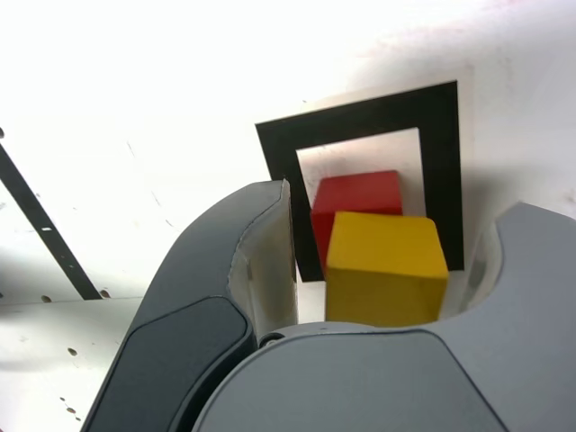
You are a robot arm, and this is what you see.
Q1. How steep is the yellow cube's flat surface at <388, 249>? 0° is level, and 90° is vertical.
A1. 88°

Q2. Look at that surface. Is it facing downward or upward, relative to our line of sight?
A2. up

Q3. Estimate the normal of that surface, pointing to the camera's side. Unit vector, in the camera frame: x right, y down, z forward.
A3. [-0.10, -0.85, -0.52]

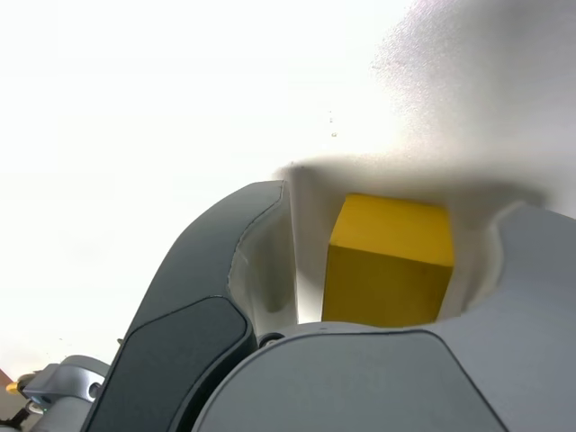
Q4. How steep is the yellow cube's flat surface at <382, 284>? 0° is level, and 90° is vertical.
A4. 5°

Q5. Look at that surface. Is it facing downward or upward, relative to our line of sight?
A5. down

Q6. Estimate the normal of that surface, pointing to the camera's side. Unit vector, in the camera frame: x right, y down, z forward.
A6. [-0.31, 0.41, -0.86]

